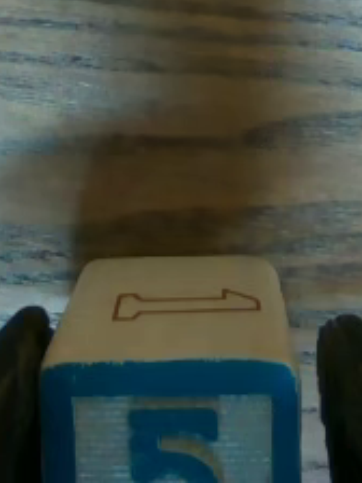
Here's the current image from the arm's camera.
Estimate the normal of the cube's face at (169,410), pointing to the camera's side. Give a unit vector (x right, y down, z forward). [-0.06, 0.28, -0.96]
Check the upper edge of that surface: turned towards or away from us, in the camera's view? towards
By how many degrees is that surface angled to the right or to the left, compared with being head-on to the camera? left by 5 degrees
